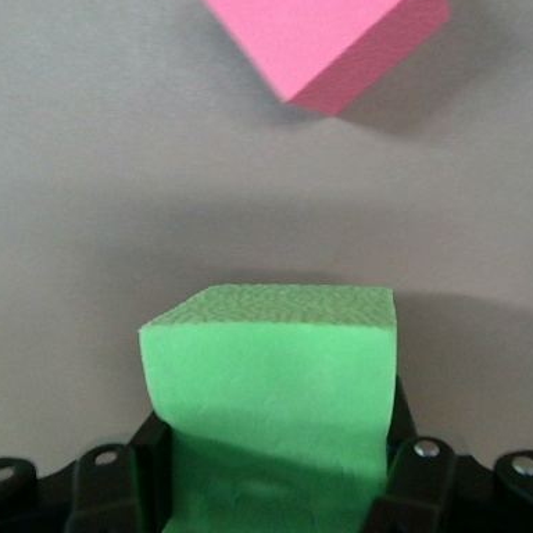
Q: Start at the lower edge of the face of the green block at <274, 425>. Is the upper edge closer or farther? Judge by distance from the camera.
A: Closer
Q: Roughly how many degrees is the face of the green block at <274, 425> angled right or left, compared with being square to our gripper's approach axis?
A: 6° left
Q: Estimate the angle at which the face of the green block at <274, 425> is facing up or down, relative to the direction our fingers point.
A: 1° down
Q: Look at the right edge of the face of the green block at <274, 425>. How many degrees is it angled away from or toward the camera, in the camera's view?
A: 12° toward
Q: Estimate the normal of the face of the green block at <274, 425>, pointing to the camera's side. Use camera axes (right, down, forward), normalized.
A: x=-0.20, y=0.25, z=-0.95
